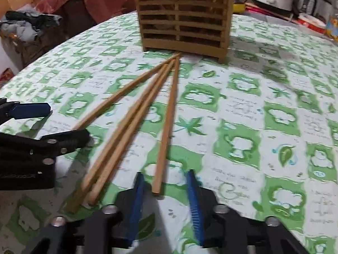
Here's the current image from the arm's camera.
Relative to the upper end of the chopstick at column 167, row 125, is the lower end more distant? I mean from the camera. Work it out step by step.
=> Ends: lower column 155, row 194; upper column 179, row 57
Axis, upper to lower (right, down, forward): (-0.12, 0.74, -0.66)
Result: No.
